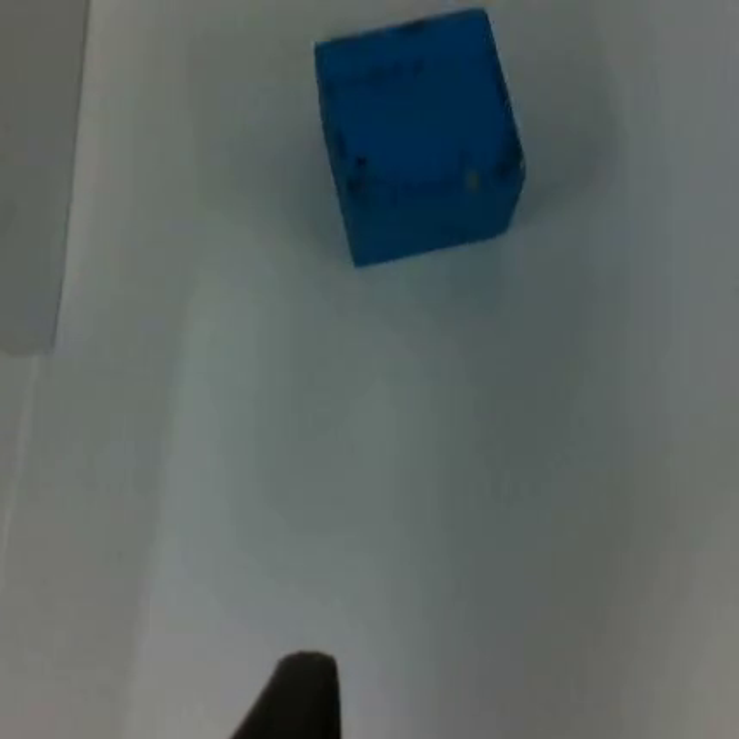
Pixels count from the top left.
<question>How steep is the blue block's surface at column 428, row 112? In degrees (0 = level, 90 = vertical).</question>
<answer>2°</answer>
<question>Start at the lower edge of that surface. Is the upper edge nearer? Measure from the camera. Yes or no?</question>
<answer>no</answer>
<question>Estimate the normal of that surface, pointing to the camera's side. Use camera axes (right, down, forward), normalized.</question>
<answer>[-0.01, -0.19, -0.98]</answer>
